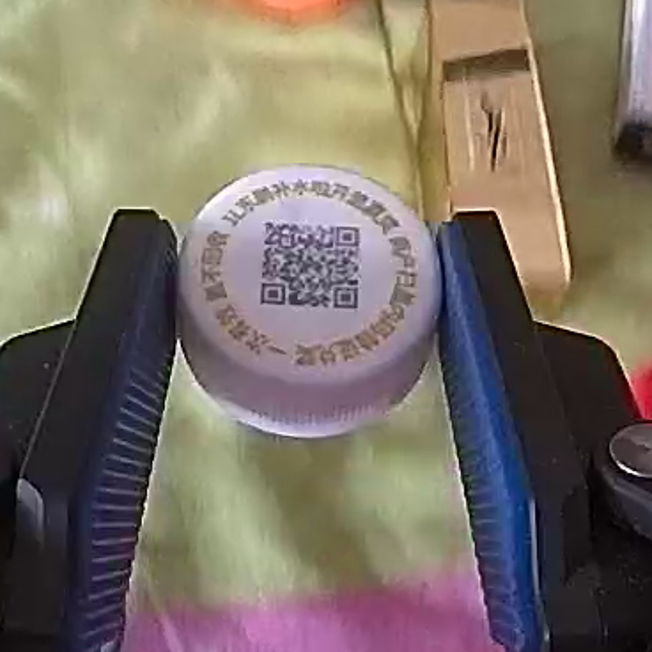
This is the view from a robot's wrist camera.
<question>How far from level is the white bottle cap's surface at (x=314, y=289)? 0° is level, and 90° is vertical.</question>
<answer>15 degrees</answer>
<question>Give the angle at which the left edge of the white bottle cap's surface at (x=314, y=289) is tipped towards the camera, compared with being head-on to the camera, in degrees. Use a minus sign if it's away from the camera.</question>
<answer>4</answer>
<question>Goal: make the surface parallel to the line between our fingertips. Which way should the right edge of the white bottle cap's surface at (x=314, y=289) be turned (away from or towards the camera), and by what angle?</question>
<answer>turn it 3 degrees towards the camera</answer>
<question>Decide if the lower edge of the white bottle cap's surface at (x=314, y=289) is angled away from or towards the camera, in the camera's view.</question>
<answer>towards</answer>
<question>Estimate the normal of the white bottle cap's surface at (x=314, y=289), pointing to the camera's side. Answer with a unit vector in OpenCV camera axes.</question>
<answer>(0.08, -0.24, -0.97)</answer>
